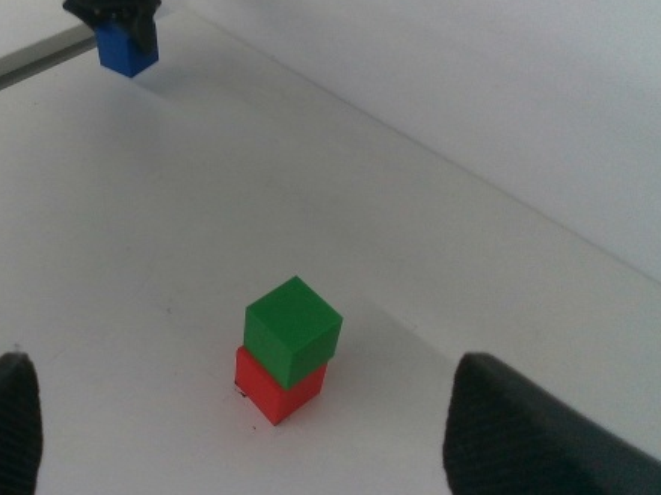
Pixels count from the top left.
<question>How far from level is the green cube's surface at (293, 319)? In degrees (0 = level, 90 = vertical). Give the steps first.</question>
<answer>Normal (right, down, forward): [0.15, -0.61, -0.78]
Up: [0.15, -0.62, -0.77]
Result: 1°.</answer>
